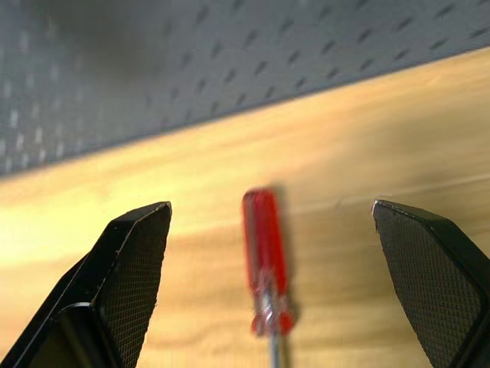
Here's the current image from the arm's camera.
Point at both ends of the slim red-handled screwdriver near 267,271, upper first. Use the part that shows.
258,189 and 277,367
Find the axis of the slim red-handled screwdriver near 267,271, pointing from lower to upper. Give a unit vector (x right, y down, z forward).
[-0.09, -0.91, 0.39]
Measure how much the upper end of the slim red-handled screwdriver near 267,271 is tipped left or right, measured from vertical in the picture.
Left by 6°
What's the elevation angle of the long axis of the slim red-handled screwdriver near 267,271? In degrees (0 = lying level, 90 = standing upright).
7°
